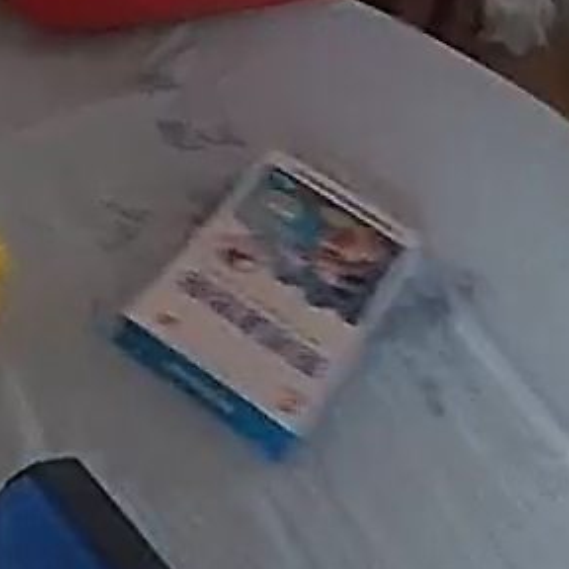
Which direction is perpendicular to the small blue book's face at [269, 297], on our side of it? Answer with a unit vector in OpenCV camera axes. x=0.34, y=-0.69, z=-0.64
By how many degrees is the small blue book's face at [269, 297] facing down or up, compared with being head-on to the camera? up by 47°
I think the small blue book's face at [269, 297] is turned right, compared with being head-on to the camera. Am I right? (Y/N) Y
